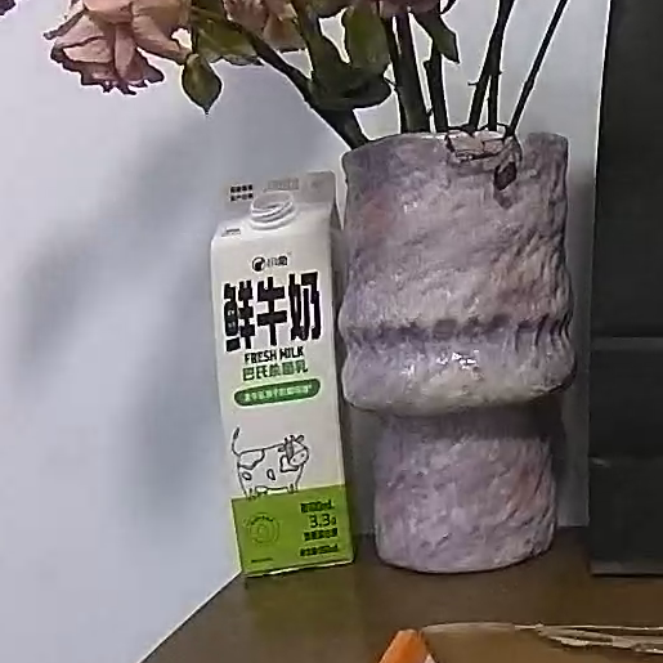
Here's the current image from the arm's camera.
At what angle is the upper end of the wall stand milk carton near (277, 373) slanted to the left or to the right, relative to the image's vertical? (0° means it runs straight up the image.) left by 4°
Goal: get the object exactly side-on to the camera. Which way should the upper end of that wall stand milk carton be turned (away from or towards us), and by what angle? turn it away from us by 4°
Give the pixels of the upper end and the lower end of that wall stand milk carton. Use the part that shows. (271, 177) and (297, 570)
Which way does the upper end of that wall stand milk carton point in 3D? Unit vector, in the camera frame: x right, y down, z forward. [-0.09, -1.00, -0.03]
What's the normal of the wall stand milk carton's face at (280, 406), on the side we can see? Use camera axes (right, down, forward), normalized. [-0.13, 0.05, -0.99]
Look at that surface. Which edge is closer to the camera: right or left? right
